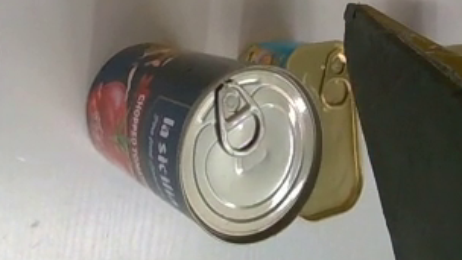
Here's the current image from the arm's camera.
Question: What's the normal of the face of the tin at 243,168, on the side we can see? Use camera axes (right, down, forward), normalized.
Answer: x=0.51, y=0.21, z=-0.84

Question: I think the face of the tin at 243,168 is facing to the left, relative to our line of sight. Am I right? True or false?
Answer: false

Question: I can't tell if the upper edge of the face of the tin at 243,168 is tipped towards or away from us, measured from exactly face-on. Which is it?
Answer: towards

